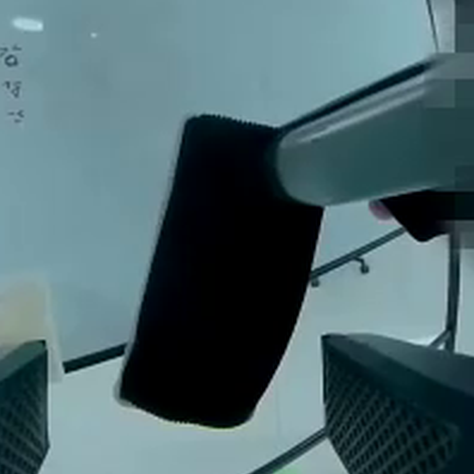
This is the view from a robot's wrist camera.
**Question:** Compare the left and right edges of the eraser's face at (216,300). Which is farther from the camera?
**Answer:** the right edge

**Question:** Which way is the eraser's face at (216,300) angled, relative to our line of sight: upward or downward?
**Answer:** downward

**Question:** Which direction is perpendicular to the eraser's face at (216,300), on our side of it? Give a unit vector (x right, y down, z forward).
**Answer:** (0.19, 0.21, -0.96)

